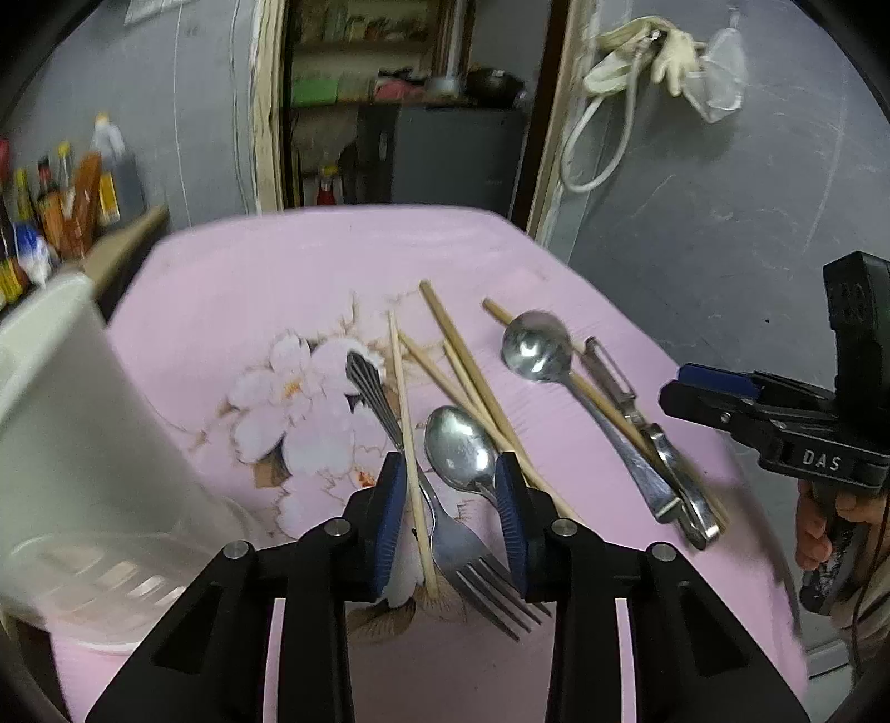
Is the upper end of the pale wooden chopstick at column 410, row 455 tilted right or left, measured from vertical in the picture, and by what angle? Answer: left by 8°
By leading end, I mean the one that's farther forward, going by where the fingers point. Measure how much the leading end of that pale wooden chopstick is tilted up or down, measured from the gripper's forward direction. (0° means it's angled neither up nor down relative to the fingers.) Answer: up by 32°
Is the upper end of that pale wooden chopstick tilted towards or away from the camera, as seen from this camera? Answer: away
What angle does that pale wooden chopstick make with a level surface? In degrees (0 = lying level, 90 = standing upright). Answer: 2°
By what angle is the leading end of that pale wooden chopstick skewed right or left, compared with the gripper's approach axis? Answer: left by 12°
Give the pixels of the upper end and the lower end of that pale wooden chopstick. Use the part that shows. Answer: column 392, row 309 and column 433, row 599
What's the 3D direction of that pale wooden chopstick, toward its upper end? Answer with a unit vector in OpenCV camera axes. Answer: [-0.18, -0.69, 0.70]
